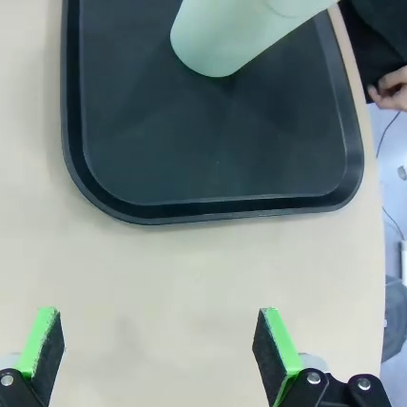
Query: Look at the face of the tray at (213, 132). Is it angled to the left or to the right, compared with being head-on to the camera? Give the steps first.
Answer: Normal (right, down, forward): (0.37, -0.10, -0.92)
Result: Right
